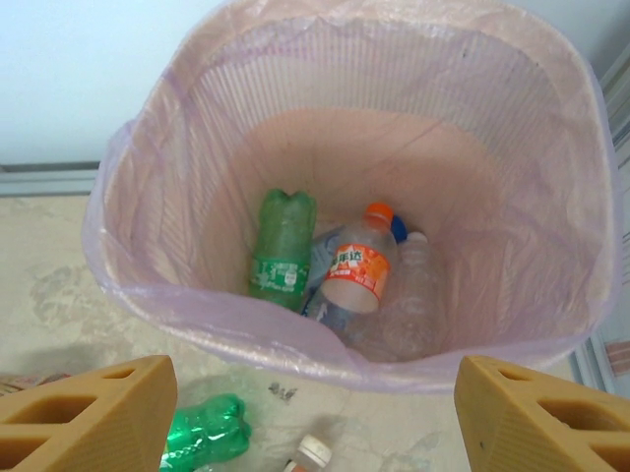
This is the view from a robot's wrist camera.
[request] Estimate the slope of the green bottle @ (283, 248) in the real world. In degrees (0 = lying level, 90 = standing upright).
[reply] 9°
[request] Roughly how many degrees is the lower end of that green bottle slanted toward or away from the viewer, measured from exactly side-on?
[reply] Toward the viewer by 15°
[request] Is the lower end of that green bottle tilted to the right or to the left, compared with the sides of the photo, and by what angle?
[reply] To the left by 10°
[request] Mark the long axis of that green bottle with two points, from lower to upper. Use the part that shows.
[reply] (273, 307) and (294, 190)
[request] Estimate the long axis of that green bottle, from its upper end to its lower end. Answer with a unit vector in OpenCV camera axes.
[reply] [-0.14, 0.95, -0.29]
